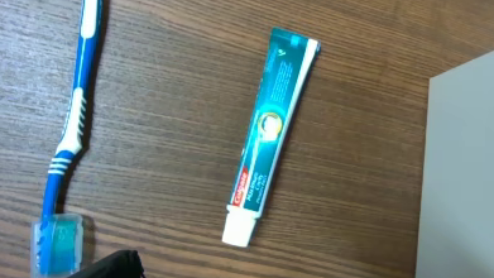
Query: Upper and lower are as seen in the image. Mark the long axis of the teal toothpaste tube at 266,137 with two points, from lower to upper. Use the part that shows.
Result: 234,245 and 296,34
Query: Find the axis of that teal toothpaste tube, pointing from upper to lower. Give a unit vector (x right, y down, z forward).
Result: [-0.28, 0.94, -0.19]
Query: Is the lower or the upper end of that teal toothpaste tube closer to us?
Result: Lower.
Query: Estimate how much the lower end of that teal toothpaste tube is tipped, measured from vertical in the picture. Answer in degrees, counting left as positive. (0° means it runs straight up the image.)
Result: 16
